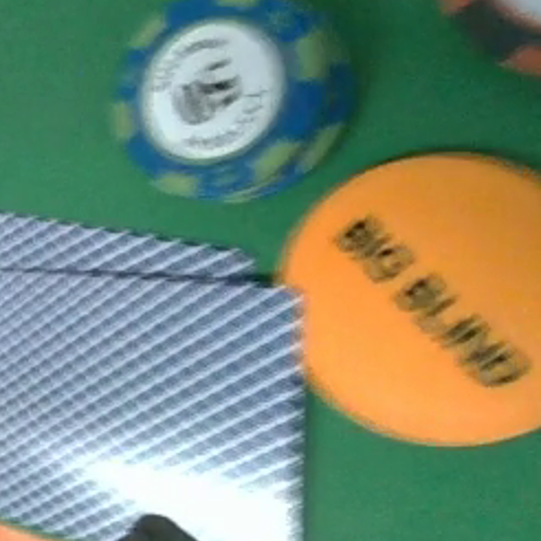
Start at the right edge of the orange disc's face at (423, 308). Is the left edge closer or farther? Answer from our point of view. farther
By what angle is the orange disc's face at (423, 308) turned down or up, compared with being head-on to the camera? 3 degrees down
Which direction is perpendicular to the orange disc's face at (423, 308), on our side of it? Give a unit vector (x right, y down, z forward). (-0.38, 0.03, -0.92)
